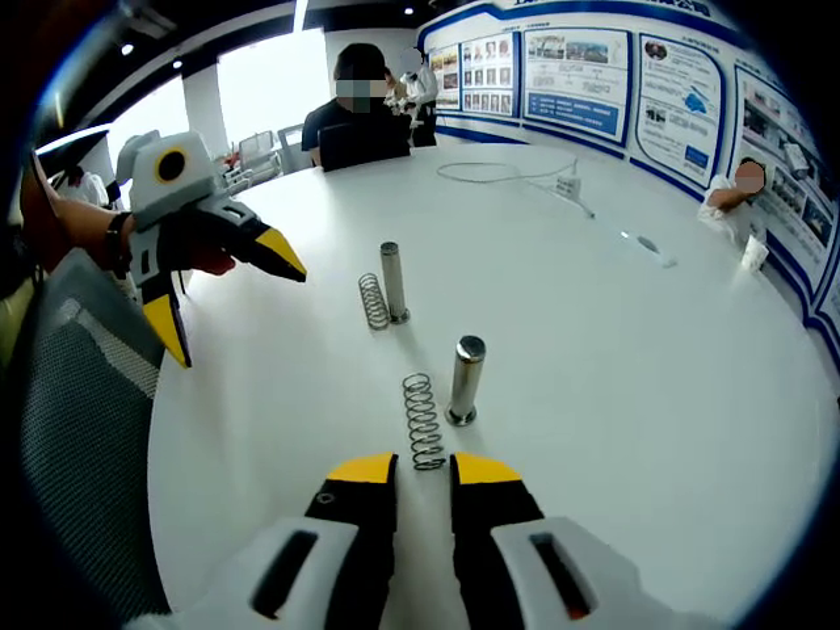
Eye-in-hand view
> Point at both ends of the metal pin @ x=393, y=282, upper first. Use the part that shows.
x=388, y=241 and x=399, y=323
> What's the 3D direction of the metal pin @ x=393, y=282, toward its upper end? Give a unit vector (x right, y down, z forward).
[-0.04, -0.72, -0.69]
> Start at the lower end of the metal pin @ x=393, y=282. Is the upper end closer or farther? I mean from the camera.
closer
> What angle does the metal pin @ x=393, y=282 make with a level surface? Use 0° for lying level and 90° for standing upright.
89 degrees
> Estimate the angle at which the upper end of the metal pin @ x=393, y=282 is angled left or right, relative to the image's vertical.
7 degrees left
